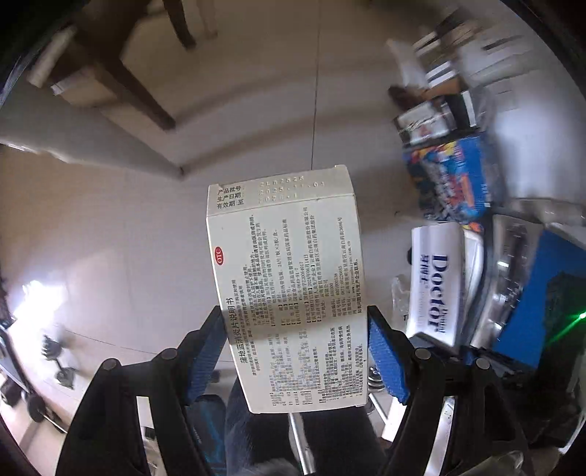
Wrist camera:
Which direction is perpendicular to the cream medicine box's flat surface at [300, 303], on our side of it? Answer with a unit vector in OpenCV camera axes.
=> [-0.04, 0.03, -1.00]
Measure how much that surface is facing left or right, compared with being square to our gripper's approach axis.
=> 2 deg left
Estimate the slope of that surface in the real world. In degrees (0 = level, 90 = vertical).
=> 13 deg
